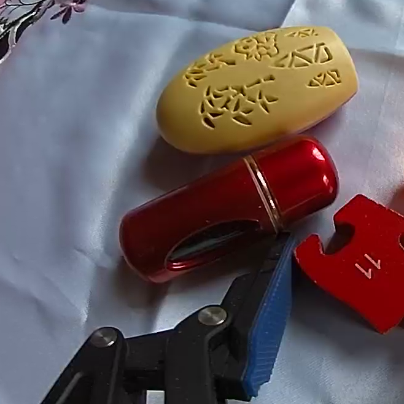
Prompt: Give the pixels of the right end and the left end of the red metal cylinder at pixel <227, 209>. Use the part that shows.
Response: <332, 159> and <125, 259>

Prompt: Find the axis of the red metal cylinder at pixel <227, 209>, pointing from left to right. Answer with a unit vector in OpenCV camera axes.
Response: x=0.89, y=-0.42, z=-0.14

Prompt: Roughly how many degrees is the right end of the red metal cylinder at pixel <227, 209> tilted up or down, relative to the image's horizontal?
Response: 26° up

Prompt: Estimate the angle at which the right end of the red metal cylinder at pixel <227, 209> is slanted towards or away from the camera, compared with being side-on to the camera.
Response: 5° towards the camera

